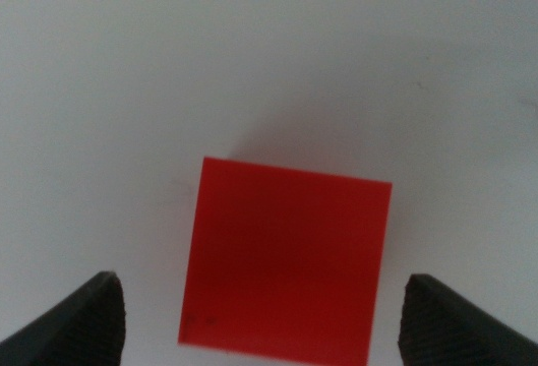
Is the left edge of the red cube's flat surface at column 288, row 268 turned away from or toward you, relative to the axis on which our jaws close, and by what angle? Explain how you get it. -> Normal (right, down, forward): (0.00, -0.03, -1.00)
Line between the fingertips: (1.00, 0.01, 0.07)
Result: 4 deg away from me
